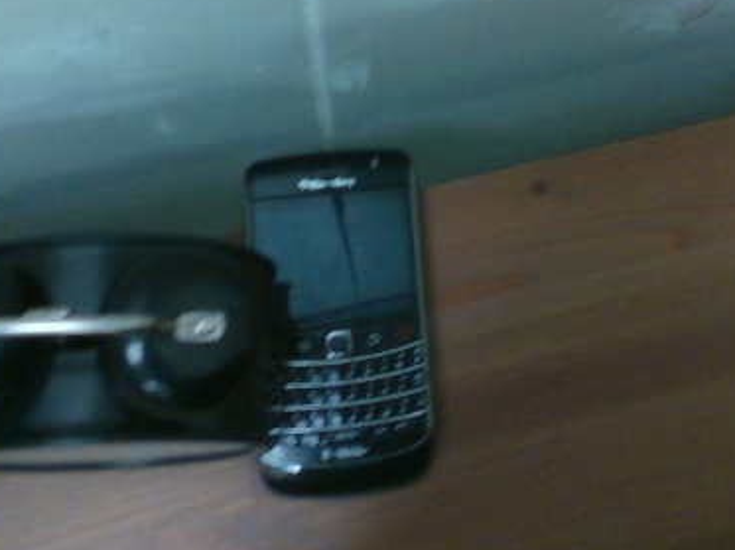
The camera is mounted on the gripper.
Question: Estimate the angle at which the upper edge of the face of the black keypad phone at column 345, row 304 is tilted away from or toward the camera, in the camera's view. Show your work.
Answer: Normal (right, down, forward): [0.04, -0.07, -1.00]
Result: Away from the camera by 3 deg.

